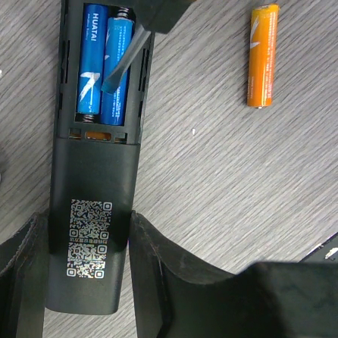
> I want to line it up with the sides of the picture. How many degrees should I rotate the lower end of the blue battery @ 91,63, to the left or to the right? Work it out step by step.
Ends: lower 86,114; upper 97,4
Result: Turn it 5 degrees right.
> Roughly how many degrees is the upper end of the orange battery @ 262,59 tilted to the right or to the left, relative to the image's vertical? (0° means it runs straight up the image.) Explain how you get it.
Ends: upper 264,5; lower 260,107
Result: 2 degrees right.
